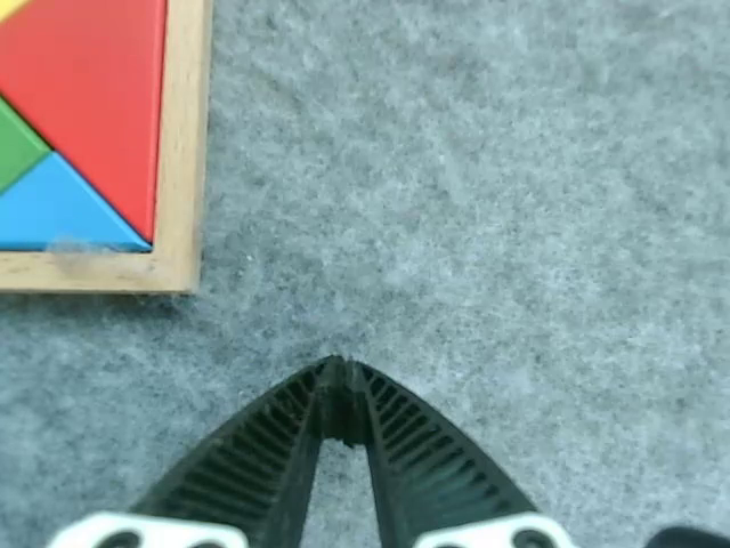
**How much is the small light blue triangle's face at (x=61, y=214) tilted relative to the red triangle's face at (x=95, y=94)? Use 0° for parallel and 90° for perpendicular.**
2°

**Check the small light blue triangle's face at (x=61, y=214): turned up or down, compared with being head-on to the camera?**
up

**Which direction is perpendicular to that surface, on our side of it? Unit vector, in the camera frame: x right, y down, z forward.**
x=0.06, y=-0.11, z=-0.99

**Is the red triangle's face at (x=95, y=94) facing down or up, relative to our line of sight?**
up

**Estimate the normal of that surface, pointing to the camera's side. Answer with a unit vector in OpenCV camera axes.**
x=0.09, y=-0.13, z=-0.99

